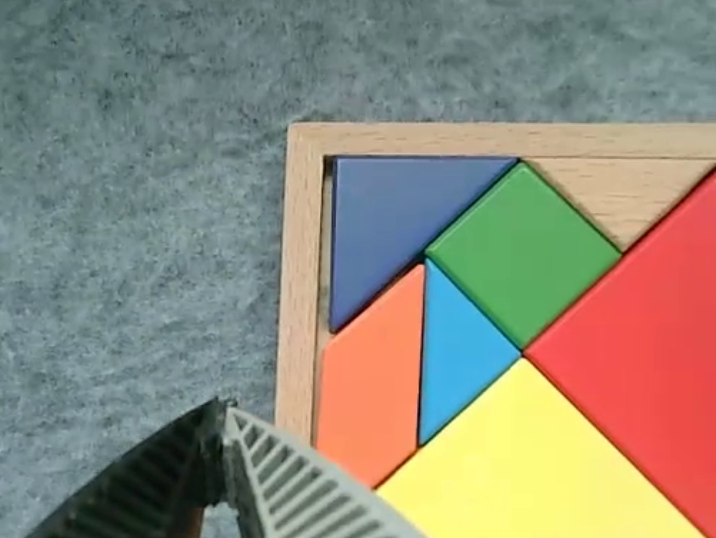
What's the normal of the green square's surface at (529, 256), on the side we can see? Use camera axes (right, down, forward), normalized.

[0.03, -0.24, -0.97]

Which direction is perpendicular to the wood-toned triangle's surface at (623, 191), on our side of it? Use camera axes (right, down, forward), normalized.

[0.05, -0.25, -0.97]

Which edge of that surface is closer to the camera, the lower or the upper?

lower

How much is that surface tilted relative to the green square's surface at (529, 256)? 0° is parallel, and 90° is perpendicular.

1°

